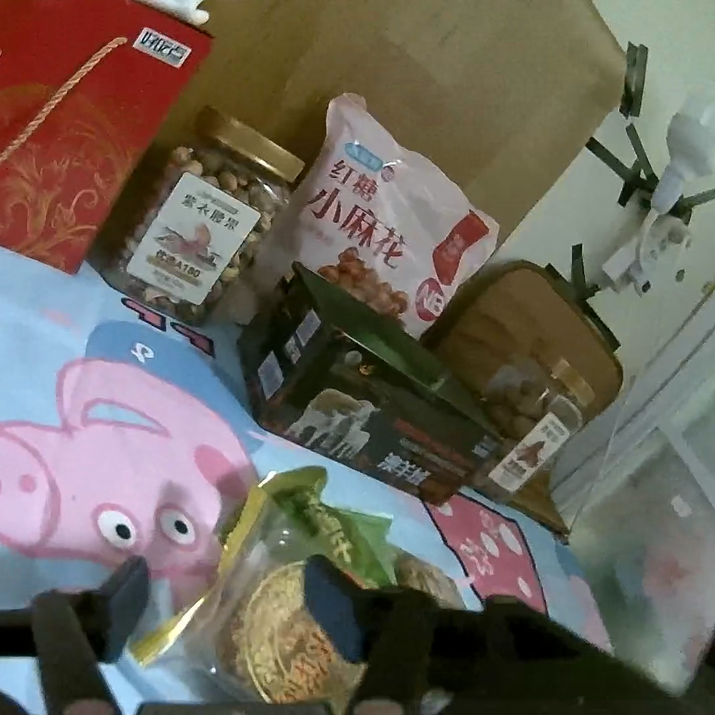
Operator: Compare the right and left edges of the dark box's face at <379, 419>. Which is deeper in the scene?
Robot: right
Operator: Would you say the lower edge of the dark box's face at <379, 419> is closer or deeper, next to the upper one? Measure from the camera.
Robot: deeper
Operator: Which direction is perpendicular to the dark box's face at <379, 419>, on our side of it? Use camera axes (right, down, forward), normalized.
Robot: (0.30, 0.50, -0.81)
